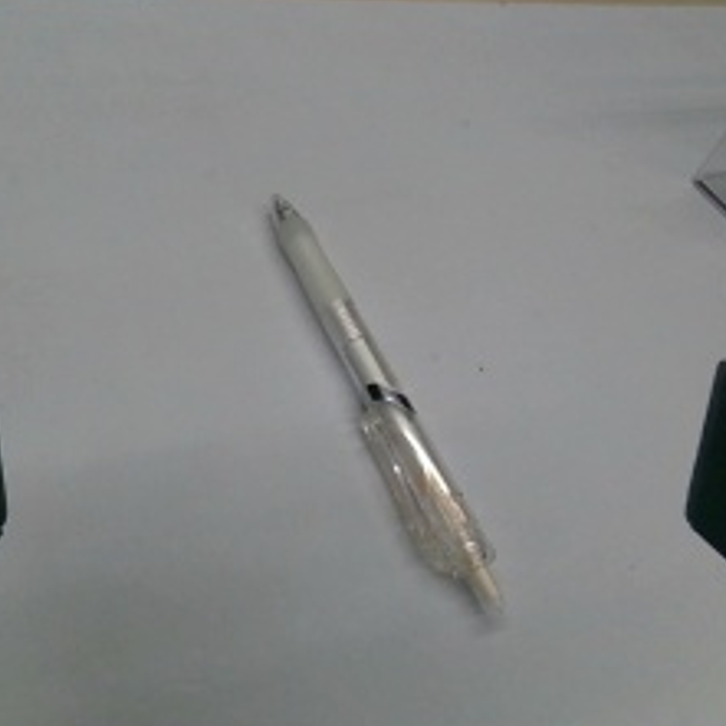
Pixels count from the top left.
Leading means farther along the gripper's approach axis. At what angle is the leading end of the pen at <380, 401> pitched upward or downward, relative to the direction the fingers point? 40° up
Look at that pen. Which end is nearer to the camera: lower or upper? lower
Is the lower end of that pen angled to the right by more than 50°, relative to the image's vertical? no
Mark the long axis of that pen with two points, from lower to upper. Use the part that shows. <488, 617> and <277, 196>
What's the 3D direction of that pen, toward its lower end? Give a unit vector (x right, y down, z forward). (0.39, 0.78, -0.49)
